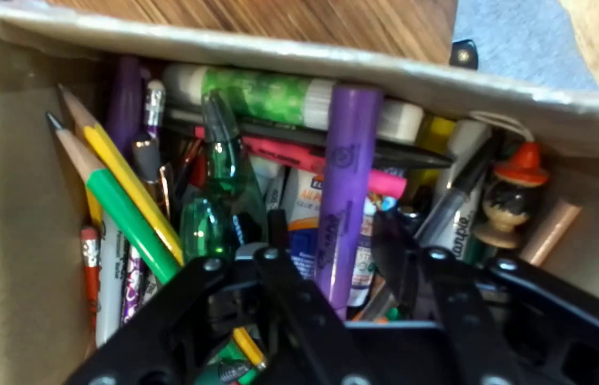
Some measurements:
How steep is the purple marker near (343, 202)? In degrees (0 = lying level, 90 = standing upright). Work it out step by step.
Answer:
Ends: upper (355, 86); lower (331, 319)
Axis, lower to upper (right, down, forward): x=0.06, y=-0.95, z=-0.30
Up: x=0.07, y=0.33, z=-0.94
Result: 2°
